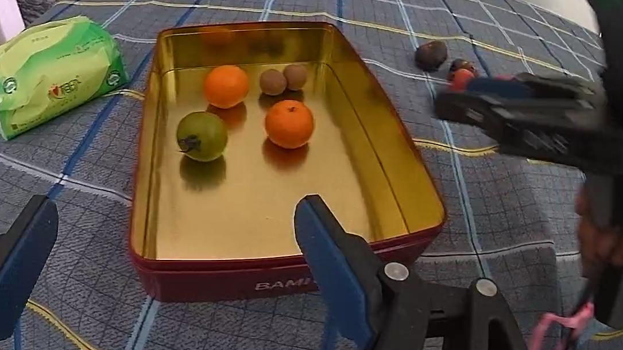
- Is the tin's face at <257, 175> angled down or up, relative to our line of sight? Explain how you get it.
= Normal (right, down, forward): x=0.18, y=-0.63, z=-0.76
Result: Up
